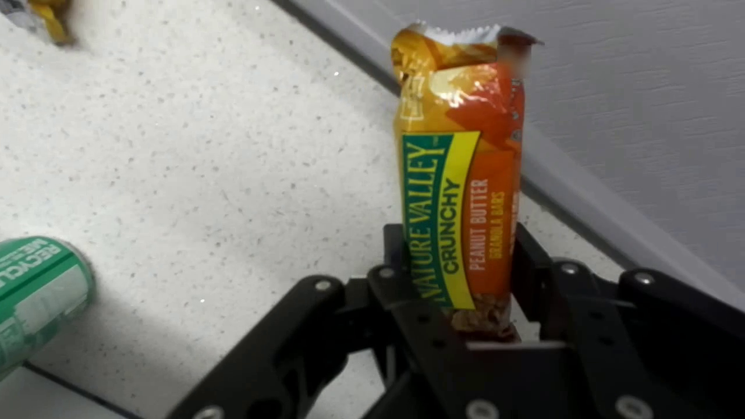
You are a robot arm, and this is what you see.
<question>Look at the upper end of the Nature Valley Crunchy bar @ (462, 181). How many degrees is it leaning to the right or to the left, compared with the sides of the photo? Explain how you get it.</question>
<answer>Ends: upper (456, 17); lower (468, 338)
Result: Left by 2 degrees.</answer>
